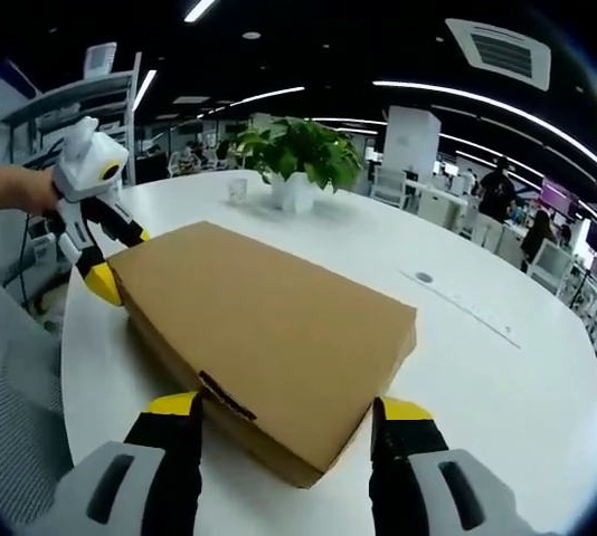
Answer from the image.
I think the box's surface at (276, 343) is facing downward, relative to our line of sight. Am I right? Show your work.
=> Normal (right, down, forward): x=0.09, y=-0.87, z=-0.48
Result: no
